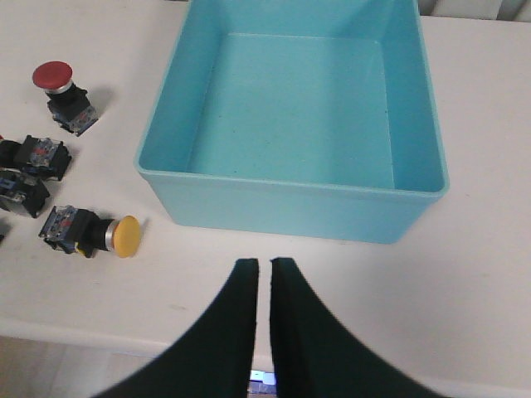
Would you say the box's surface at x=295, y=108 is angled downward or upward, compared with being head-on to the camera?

upward

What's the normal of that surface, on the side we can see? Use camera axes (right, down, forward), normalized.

[0.00, -0.51, -0.86]

